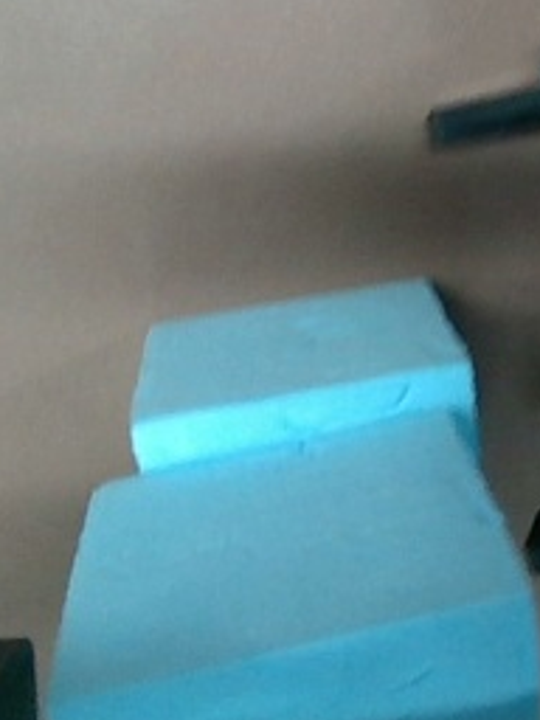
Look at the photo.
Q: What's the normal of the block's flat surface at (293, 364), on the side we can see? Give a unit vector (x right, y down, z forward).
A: x=-0.15, y=-0.93, z=-0.34
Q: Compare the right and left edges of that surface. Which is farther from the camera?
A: The left edge
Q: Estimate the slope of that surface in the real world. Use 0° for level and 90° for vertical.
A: 89°
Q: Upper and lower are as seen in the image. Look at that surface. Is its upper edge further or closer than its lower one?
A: Further
